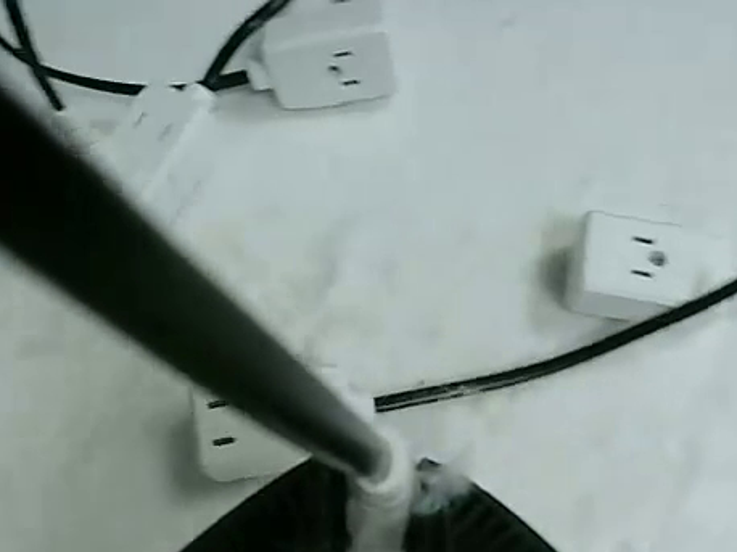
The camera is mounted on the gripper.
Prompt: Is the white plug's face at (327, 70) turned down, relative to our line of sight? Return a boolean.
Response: True

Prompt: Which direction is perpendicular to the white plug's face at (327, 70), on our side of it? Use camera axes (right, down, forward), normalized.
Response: [0.02, 0.73, -0.69]

